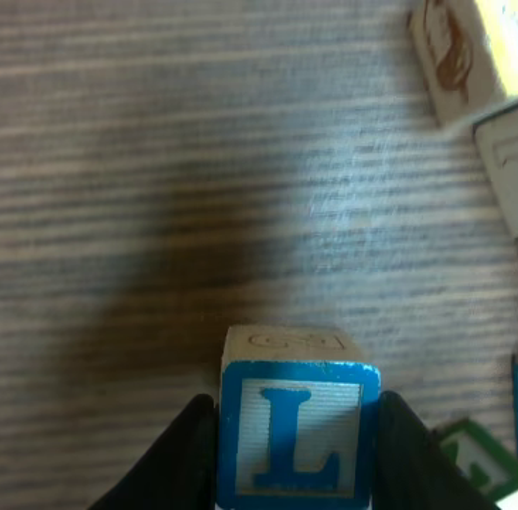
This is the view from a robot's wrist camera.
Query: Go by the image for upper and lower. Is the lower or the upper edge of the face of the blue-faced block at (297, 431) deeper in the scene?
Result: lower
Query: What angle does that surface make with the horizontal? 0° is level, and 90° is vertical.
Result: 3°
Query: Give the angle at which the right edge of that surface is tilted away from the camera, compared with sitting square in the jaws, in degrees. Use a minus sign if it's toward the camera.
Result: 2
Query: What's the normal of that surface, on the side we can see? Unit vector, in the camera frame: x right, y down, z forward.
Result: (-0.02, 0.10, -1.00)
